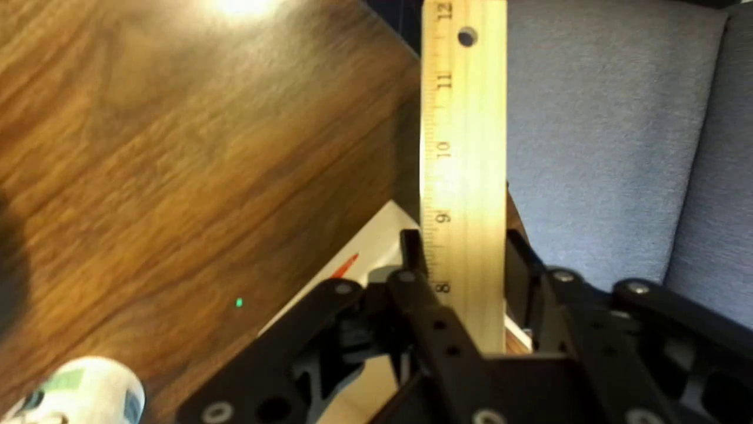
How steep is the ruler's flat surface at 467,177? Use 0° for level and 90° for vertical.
15 degrees.

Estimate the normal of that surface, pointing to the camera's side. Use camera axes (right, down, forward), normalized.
(0.05, 0.01, -1.00)

